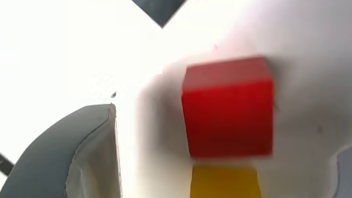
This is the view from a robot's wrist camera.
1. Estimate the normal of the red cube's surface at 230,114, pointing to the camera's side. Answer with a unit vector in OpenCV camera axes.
x=-0.10, y=0.39, z=-0.92
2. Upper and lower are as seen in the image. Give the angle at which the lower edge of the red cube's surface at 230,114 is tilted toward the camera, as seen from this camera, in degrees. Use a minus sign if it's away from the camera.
-26
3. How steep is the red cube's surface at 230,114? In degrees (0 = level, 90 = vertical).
0 degrees
